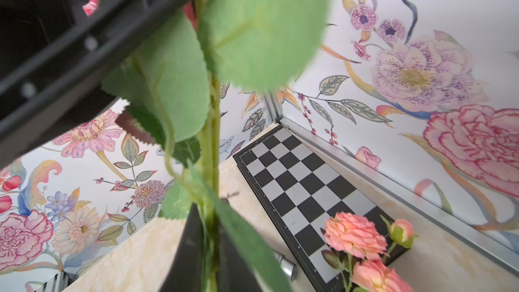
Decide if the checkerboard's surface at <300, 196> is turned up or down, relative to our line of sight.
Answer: Up.
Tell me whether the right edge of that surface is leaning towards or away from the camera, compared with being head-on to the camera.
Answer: Towards.
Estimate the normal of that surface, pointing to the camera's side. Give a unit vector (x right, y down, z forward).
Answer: x=-0.27, y=-0.65, z=-0.71
